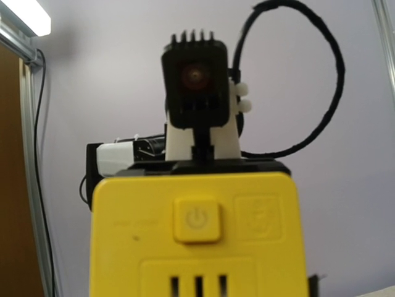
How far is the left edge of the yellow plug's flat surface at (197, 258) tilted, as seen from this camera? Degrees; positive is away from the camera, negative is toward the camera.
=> -2
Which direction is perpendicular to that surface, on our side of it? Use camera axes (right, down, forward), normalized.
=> (0.03, -0.37, -0.93)
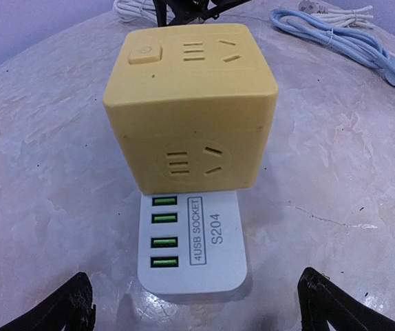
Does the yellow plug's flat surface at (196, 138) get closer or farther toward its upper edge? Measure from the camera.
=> Closer.
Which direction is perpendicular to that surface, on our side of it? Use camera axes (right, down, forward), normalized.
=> (0.04, 0.80, -0.60)
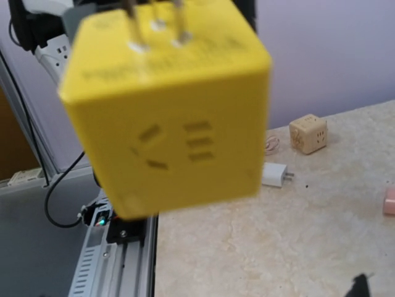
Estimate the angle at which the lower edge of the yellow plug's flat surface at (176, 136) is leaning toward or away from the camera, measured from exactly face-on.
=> Away by 42 degrees.
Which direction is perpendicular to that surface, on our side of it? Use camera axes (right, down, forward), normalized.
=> (0.13, 0.69, -0.71)
